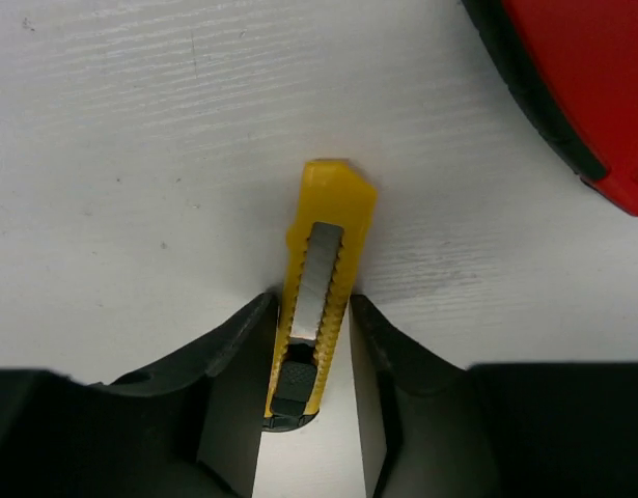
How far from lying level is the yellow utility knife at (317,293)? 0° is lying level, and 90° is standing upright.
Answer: 4 deg
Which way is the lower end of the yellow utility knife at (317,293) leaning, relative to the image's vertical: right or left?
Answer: Left
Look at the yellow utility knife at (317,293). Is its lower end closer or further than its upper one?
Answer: Further
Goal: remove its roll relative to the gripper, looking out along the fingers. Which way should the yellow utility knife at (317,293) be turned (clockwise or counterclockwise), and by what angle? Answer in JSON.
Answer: {"turn": "counterclockwise", "degrees": 11}
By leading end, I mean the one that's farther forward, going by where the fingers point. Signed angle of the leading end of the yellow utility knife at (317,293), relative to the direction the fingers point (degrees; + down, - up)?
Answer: -70
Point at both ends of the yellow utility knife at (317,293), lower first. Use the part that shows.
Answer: (286,434) and (346,161)
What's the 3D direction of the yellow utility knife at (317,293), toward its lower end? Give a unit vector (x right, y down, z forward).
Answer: [-0.18, 0.85, 0.49]
